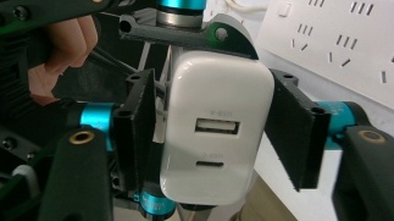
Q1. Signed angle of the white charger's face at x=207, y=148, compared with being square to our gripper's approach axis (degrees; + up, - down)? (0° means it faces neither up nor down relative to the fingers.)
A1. -1

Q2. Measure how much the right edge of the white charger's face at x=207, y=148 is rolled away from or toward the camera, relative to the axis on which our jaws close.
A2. 1 degree away

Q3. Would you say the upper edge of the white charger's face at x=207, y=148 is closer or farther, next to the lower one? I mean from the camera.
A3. closer

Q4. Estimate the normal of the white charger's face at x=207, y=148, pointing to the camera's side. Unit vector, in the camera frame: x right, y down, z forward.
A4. x=0.07, y=0.45, z=-0.89

